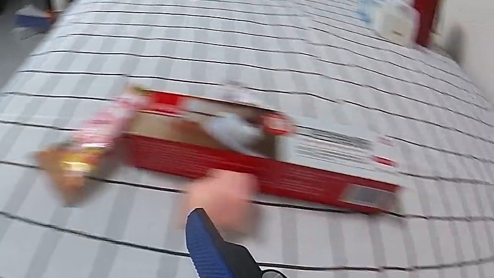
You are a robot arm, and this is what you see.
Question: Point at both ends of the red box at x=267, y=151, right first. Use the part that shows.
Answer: x=399, y=189 and x=128, y=116

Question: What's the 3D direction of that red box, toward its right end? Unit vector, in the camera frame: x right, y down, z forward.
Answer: (0.97, 0.24, 0.06)

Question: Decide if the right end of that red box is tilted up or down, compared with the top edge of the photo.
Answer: Down

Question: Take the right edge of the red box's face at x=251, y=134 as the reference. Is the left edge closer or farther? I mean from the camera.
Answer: Closer

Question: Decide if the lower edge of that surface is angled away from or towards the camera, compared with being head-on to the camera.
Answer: Towards

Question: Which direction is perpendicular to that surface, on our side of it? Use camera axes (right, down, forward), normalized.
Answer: (0.18, -0.71, -0.68)

